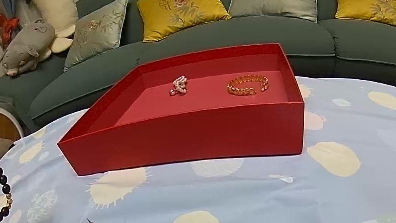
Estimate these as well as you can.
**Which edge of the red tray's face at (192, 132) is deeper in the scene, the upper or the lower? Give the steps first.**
Normal (right, down, forward): x=-0.18, y=0.47, z=-0.86
Result: The lower edge

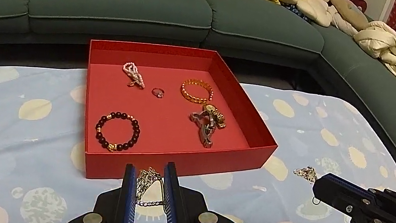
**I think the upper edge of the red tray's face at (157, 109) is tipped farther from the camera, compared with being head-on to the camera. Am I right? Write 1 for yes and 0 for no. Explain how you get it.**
Normal (right, down, forward): x=0.30, y=-0.72, z=-0.62
Result: 1

